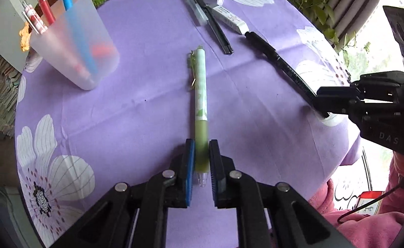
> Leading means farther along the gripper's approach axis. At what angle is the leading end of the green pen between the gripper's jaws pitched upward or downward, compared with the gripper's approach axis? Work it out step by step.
Ends: upper 199,46; lower 202,186
Axis, lower to upper (right, down, forward): [-0.02, -0.97, 0.26]
Fingers: [-0.01, -0.38, 0.93]
Result: 53 degrees up.
